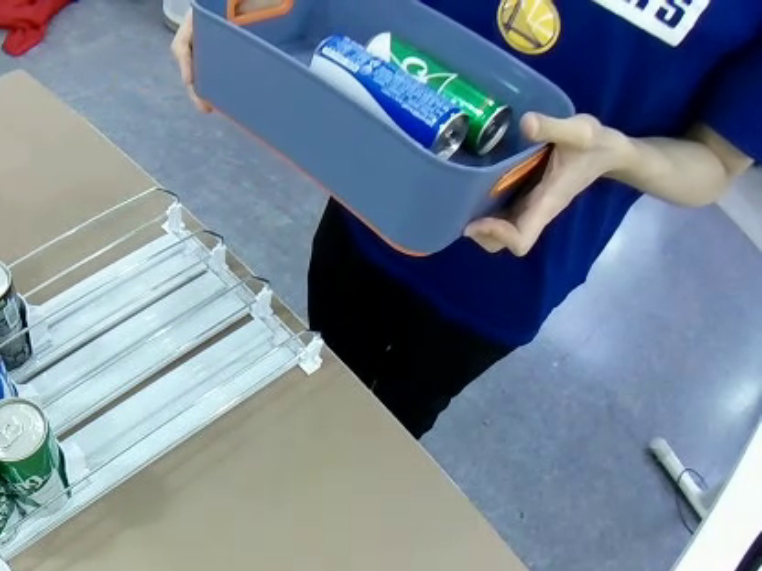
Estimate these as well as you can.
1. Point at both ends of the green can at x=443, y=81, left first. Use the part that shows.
x=376, y=34 and x=508, y=131
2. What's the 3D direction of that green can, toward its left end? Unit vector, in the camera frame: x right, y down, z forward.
x=-0.63, y=-0.67, z=0.38
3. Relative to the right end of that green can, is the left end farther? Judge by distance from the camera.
yes
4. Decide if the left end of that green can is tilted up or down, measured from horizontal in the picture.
up
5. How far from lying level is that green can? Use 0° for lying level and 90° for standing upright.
2 degrees
